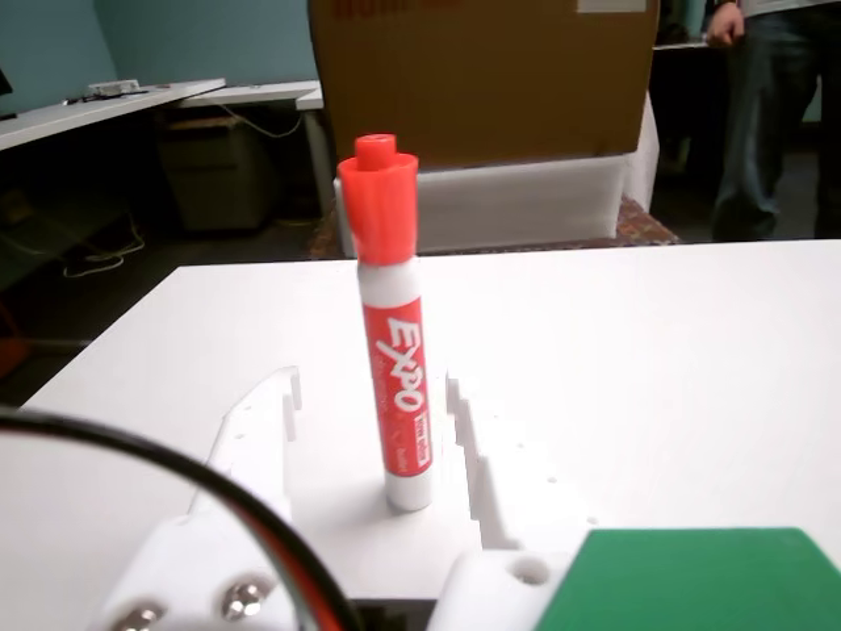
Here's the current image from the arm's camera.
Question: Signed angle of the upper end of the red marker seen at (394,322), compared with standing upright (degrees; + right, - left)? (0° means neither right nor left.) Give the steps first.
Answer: Ends: upper (376,135); lower (411,510)
Axis, lower to upper (right, down, forward): (-0.04, -0.83, -0.56)
Up: (-0.07, -0.83, -0.55)
Result: 2

